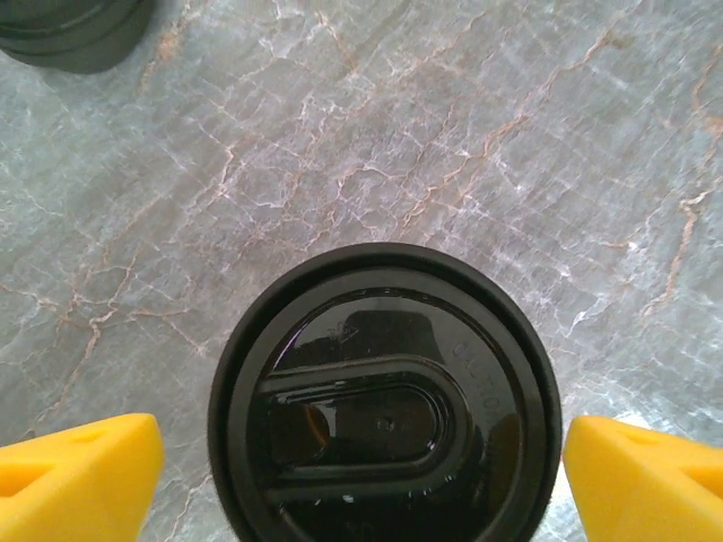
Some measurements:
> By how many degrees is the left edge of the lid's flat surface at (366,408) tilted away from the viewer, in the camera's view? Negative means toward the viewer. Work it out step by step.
Normal (right, down, forward): x=-0.06, y=-0.14, z=-0.99
Result: 3
